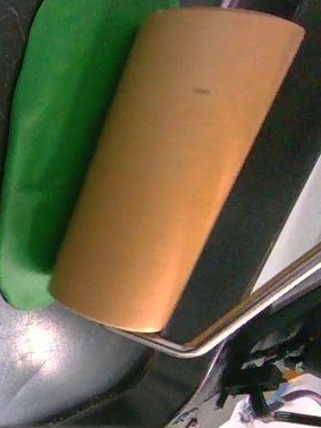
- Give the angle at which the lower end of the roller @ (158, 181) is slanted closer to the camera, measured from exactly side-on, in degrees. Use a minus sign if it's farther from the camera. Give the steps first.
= Ends: lower (104, 324); upper (226, 8)
Axis, upper to lower (right, down, forward): (-0.29, 0.95, 0.13)
Result: -5
